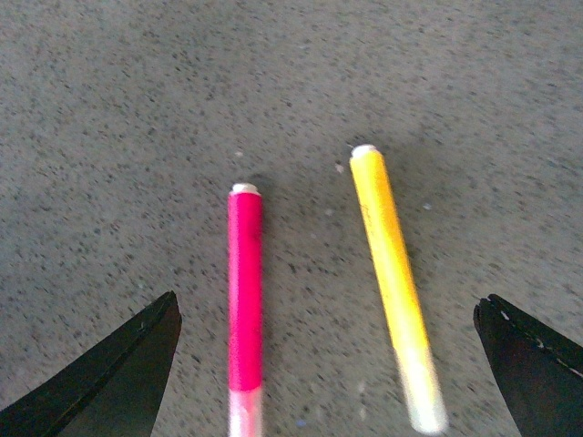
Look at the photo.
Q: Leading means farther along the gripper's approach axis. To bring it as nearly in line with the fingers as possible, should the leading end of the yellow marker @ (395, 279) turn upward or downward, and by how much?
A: Turn it 50 degrees downward
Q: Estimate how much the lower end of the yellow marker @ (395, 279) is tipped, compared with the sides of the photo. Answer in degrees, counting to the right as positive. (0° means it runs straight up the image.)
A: 14
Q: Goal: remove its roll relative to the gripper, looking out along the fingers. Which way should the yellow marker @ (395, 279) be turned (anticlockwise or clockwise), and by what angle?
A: Turn it 16 degrees clockwise
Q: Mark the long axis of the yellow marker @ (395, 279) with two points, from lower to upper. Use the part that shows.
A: (433, 434) and (362, 145)
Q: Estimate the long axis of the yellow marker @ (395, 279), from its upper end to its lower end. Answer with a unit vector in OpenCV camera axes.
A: [0.20, 0.96, -0.18]
